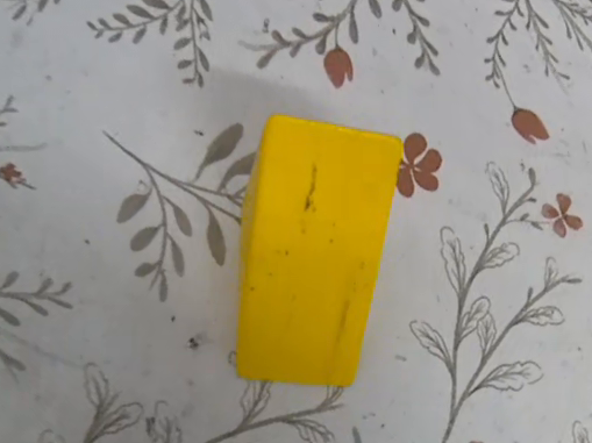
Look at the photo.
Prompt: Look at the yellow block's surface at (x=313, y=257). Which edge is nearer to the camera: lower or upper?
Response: Upper

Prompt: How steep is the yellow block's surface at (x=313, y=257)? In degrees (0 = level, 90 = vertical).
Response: 44 degrees

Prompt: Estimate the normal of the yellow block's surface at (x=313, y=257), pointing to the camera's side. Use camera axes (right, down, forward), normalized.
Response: (0.10, 0.35, -0.93)

